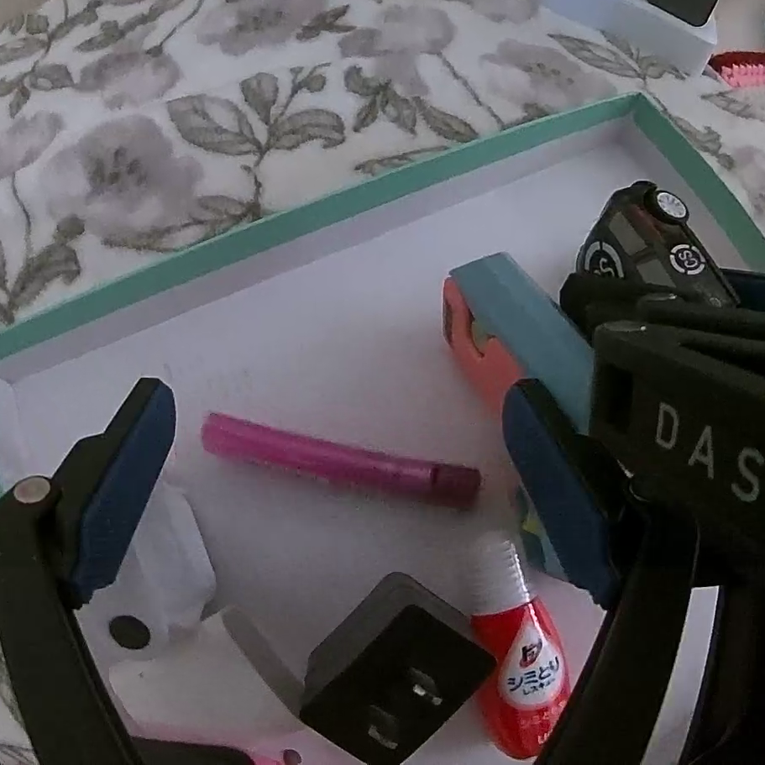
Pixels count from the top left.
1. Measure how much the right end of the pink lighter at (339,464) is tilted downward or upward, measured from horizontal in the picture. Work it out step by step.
Ends: right (479,490); left (202,427)
Result: 13° downward
